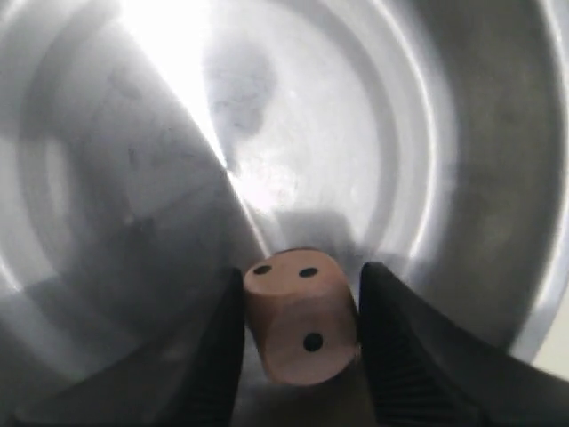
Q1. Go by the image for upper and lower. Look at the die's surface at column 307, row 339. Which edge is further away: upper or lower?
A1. the lower edge

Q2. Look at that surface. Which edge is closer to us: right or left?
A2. the left edge

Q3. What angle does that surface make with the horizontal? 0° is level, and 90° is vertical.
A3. 4°

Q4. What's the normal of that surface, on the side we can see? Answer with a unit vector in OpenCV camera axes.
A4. (0.19, 0.25, -0.95)

